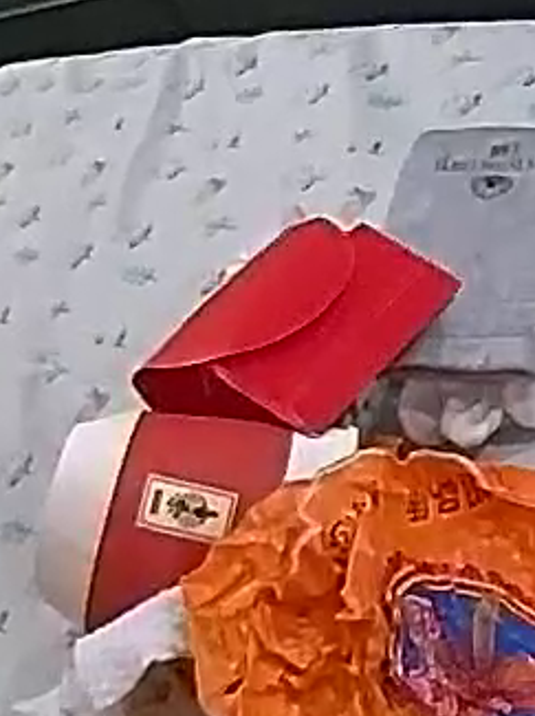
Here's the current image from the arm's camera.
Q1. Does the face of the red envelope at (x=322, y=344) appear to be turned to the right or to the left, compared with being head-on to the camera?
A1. right

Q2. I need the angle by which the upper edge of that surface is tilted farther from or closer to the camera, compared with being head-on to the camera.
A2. farther by 46°

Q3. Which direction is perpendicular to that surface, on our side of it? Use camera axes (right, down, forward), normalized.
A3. [0.17, -0.69, -0.70]

